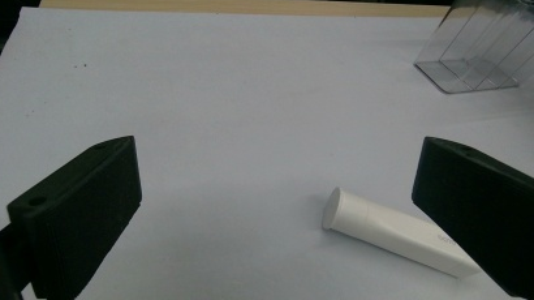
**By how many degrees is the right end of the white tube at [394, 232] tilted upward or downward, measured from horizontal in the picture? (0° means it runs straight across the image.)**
23° downward

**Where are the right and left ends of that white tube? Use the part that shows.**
[480, 269] and [327, 203]

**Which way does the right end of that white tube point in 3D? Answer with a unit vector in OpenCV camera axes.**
[0.92, 0.39, 0.04]

